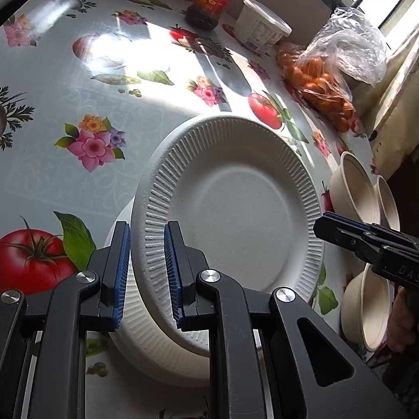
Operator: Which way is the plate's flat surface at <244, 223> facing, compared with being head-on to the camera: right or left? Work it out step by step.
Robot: Normal (right, down, forward): x=0.56, y=-0.20, z=-0.80
Result: right
